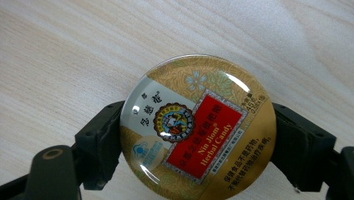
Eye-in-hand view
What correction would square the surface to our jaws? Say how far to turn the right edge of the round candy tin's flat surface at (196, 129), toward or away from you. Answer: Turn it 2° away from me
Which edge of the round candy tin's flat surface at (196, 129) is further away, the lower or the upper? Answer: The lower edge
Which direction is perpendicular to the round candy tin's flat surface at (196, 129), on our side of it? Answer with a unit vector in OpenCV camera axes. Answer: (-0.04, 0.17, -0.98)
